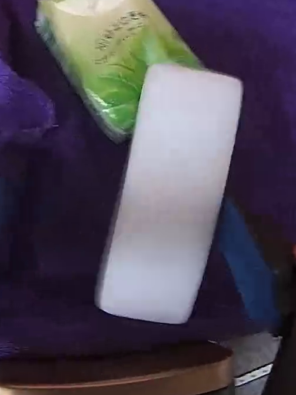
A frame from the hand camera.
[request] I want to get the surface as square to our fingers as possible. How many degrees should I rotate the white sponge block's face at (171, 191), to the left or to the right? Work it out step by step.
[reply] Normal (right, down, forward): (0.06, 0.12, -0.99)
Fingers: (-0.11, -0.54, 0.83)
Result: Turn it to the right by 4 deg
